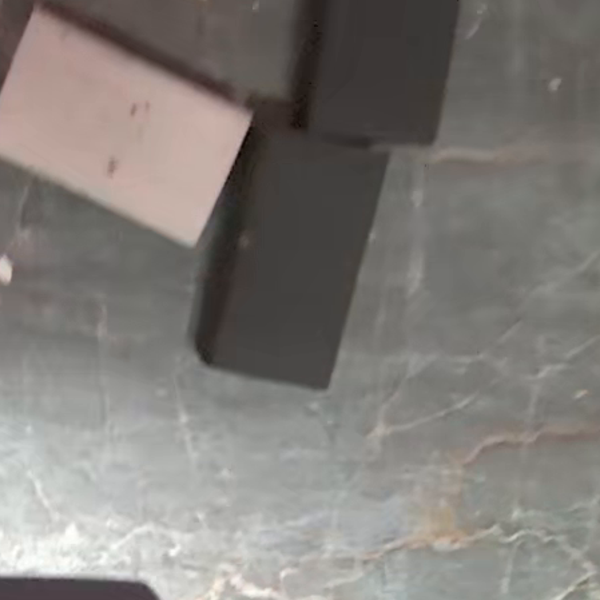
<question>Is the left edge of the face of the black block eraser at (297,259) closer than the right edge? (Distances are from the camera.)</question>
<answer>yep</answer>
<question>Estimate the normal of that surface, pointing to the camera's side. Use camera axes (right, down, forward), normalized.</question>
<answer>[0.32, 0.15, -0.94]</answer>
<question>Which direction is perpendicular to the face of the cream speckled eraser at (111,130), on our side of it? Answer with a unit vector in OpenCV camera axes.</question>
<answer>[0.31, 0.15, -0.94]</answer>
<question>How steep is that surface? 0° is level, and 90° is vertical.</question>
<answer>1°</answer>
